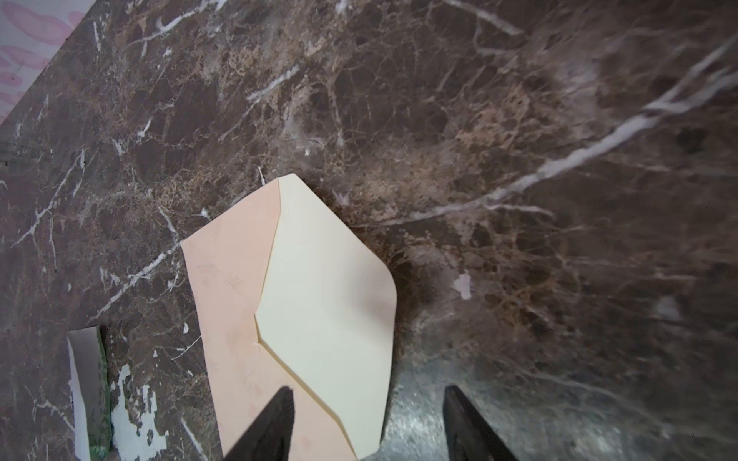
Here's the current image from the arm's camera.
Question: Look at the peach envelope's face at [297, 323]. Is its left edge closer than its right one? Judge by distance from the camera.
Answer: no

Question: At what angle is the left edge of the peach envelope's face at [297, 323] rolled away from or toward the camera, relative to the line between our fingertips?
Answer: 26° away from the camera

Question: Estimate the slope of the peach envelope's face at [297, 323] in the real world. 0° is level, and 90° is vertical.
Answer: 1°

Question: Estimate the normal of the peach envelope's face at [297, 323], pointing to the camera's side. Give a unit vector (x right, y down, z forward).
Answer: [-0.43, -0.01, -0.90]

